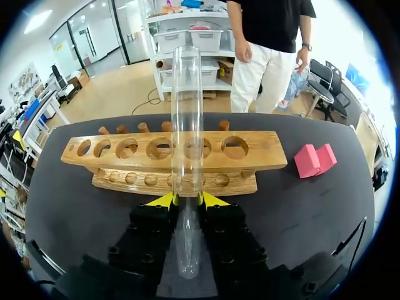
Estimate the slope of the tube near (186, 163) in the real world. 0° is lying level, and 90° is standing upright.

30 deg.

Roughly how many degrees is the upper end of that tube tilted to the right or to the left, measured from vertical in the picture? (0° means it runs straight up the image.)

1 deg to the left.

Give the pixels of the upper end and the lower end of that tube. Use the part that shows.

(186, 46) and (189, 278)

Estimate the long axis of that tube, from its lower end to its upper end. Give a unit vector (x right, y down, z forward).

(-0.01, -1.00, 0.04)

